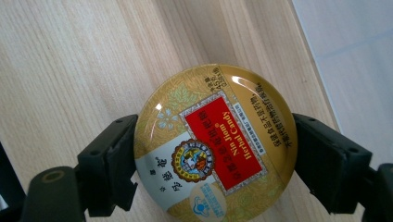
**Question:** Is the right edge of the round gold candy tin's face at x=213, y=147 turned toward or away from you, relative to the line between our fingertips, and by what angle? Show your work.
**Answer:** Normal (right, down, forward): (0.03, 0.05, -1.00)
Line between the fingertips: (1.00, 0.01, 0.01)
Result: 1° away

